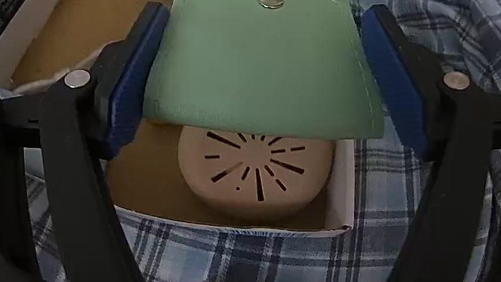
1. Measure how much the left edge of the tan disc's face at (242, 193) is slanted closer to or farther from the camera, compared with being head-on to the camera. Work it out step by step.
Normal (right, down, forward): x=-0.03, y=-0.06, z=-1.00
Result: 3° farther from the camera
